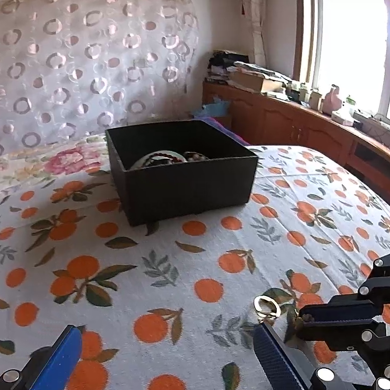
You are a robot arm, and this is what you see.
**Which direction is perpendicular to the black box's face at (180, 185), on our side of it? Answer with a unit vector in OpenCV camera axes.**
x=0.40, y=0.54, z=-0.74

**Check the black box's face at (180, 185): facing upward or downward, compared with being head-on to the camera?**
Downward

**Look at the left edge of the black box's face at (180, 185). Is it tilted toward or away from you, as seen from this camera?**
Toward me

